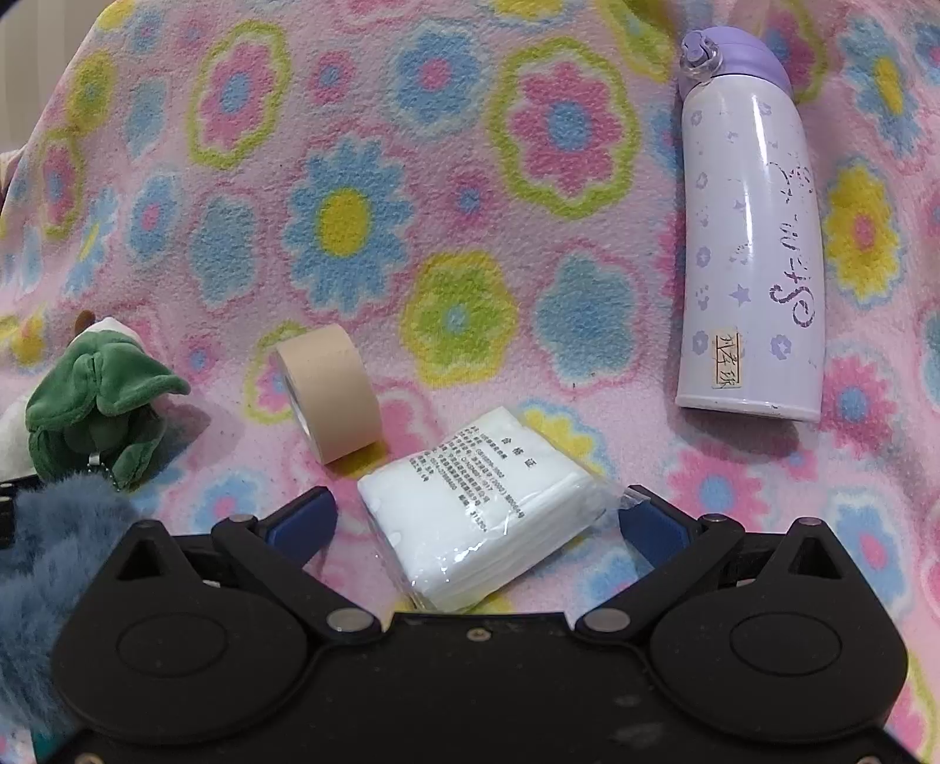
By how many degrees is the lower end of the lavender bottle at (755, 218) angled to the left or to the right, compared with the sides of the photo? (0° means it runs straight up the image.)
To the right by 4 degrees.

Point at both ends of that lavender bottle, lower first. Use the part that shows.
(748, 415) and (724, 26)

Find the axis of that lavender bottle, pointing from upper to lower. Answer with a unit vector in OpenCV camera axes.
(-0.16, 0.99, -0.04)

